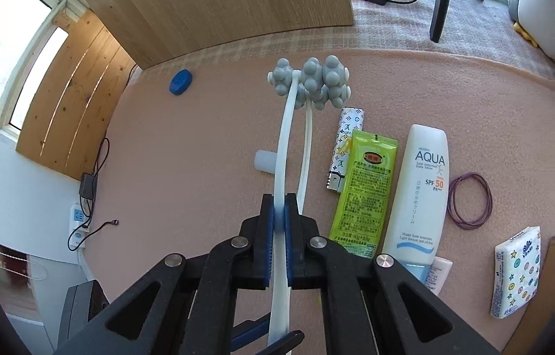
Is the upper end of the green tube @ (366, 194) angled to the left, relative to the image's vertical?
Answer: no
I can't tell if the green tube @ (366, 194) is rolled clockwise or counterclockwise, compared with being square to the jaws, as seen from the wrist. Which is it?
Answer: clockwise
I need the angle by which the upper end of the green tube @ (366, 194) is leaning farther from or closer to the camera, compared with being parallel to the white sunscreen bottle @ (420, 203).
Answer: 2 deg closer to the camera
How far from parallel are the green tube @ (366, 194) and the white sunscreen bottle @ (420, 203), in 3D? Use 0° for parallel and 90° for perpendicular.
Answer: 2 deg
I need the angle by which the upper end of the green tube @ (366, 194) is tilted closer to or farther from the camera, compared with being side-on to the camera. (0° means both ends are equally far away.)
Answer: 10 deg farther from the camera
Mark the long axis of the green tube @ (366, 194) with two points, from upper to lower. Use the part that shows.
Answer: (378, 133) and (349, 253)
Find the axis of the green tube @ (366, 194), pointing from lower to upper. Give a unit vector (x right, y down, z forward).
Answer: (0.31, -0.94, 0.13)
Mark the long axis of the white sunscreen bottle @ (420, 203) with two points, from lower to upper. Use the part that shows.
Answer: (401, 279) and (426, 124)
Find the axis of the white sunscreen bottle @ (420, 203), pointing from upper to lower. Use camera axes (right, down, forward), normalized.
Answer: (-0.31, 0.94, -0.17)
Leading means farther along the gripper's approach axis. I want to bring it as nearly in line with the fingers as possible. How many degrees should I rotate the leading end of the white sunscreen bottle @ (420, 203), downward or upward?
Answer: turn it 56 deg downward
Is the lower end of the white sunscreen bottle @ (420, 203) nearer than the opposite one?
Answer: yes
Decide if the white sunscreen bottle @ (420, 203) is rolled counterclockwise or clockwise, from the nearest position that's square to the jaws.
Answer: clockwise
